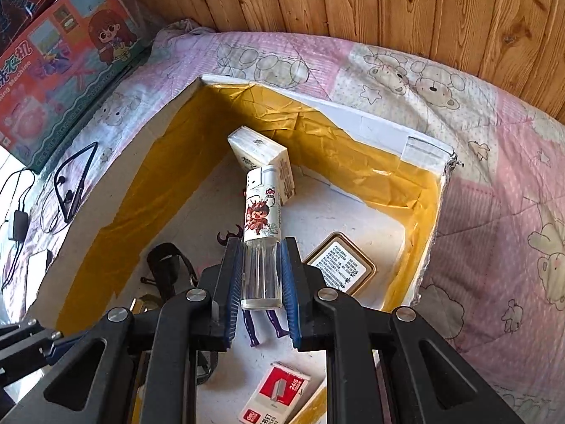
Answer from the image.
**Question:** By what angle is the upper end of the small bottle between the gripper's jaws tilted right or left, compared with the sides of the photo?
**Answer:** left by 1°

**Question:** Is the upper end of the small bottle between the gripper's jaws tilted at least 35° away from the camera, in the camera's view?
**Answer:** no

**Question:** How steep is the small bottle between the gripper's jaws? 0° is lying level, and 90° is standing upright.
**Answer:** 4°

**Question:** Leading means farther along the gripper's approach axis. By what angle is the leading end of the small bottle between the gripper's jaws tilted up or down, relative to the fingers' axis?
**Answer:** up by 39°

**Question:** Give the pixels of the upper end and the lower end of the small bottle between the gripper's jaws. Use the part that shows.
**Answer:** (261, 165) and (262, 310)

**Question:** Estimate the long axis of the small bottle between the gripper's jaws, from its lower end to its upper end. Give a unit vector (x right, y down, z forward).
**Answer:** (-0.05, -0.88, 0.47)

